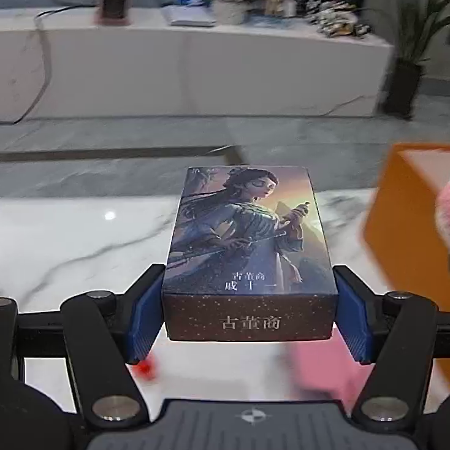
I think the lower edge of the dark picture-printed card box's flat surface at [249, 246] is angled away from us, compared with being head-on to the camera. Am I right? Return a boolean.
false
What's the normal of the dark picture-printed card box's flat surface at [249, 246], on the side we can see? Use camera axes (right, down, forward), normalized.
[-0.02, -0.77, -0.64]
